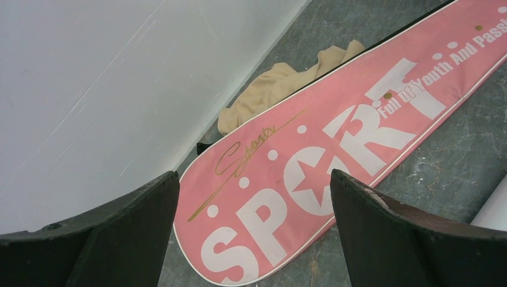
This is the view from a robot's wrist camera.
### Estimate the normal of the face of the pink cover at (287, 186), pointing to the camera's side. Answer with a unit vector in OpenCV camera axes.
[-0.39, -0.31, -0.86]

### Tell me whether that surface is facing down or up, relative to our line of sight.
up

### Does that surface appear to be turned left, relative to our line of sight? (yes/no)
yes

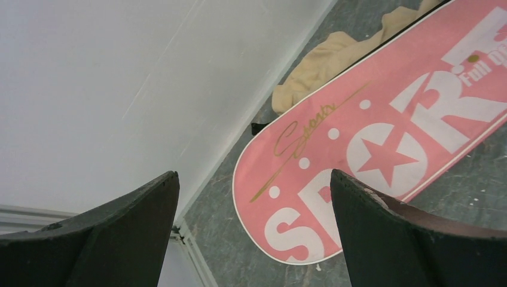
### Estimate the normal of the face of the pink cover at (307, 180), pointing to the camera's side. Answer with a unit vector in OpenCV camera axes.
[-0.54, -0.23, -0.81]

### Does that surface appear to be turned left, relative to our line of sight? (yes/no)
yes

